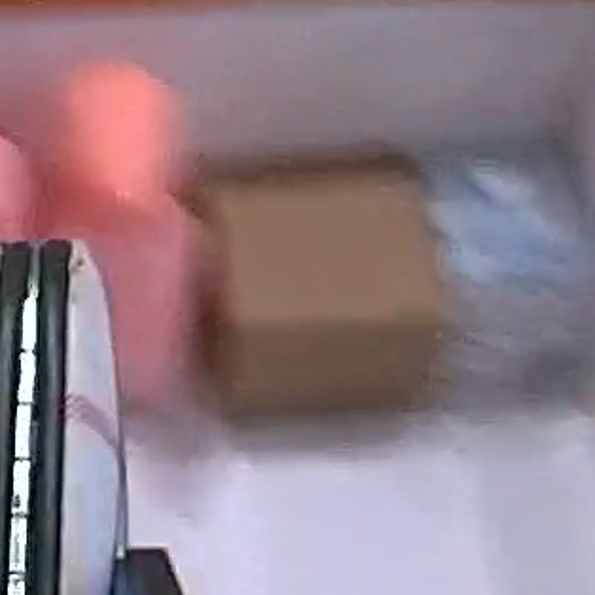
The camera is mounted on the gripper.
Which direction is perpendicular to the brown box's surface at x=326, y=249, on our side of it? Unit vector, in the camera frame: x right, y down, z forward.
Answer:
[0.10, -0.54, -0.84]
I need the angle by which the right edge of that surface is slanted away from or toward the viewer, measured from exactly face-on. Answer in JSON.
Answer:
{"direction": "away", "degrees": 8}
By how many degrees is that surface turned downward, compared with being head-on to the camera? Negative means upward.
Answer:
-35
